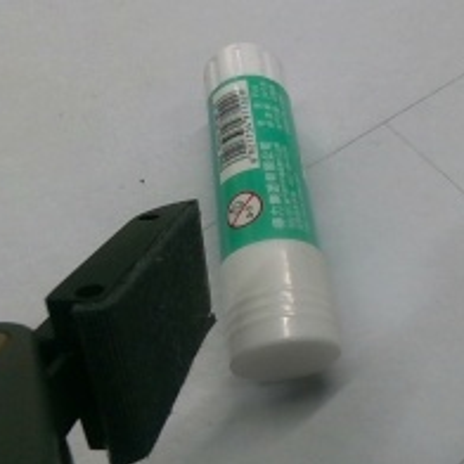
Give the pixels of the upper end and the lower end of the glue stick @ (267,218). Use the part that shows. (245,43) and (288,379)
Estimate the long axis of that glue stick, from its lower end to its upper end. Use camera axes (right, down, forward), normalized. (-0.06, -0.83, 0.56)
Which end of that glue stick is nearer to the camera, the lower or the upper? the lower end
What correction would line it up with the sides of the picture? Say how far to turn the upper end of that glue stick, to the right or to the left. turn it to the right by 7°
